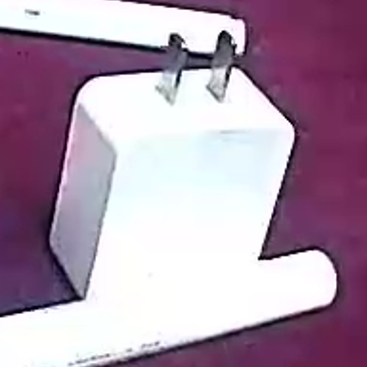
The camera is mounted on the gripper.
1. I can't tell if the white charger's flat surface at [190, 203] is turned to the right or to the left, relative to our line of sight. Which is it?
Right.
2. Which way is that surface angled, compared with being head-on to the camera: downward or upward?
Down.
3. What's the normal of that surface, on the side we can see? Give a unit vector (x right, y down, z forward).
(0.44, 0.50, -0.74)
